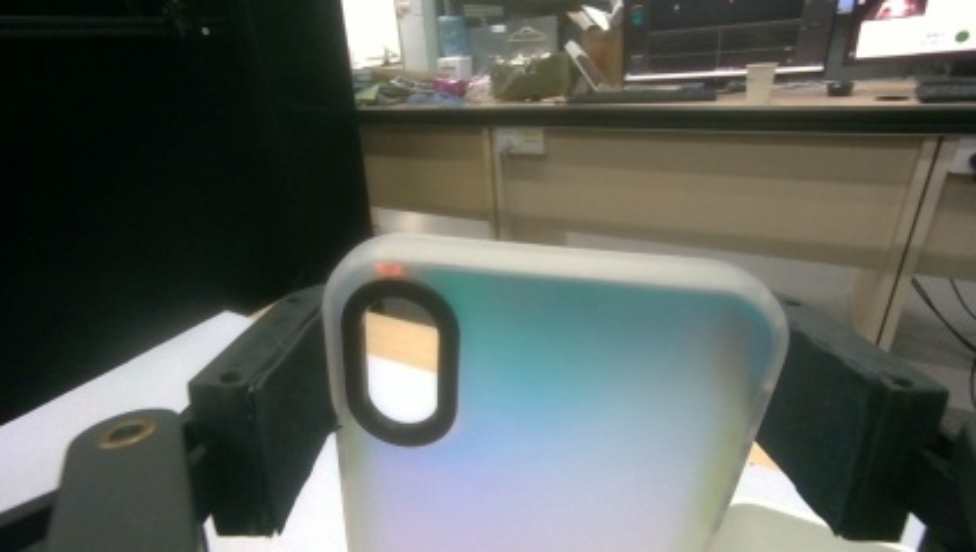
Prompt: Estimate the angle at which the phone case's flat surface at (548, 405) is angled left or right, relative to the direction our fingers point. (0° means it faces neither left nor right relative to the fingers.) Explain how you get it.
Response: Normal (right, down, forward): x=-0.07, y=0.36, z=-0.93
Fingers: x=0.00, y=-0.31, z=0.95
Result: 4 degrees left.

